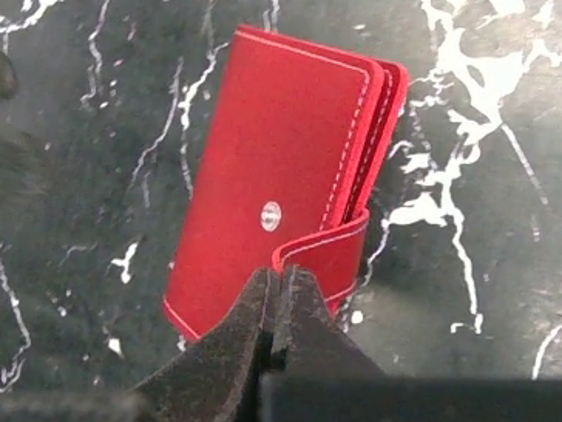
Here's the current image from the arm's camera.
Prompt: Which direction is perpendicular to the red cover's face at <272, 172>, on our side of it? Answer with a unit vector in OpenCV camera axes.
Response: x=-0.74, y=0.00, z=-0.67

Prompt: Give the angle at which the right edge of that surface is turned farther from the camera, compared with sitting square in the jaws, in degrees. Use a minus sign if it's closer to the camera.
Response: -46

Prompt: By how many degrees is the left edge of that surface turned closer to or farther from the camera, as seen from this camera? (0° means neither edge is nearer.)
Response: Farther from the camera by 49 degrees.

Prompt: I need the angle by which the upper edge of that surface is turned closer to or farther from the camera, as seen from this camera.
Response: Farther from the camera by 3 degrees.

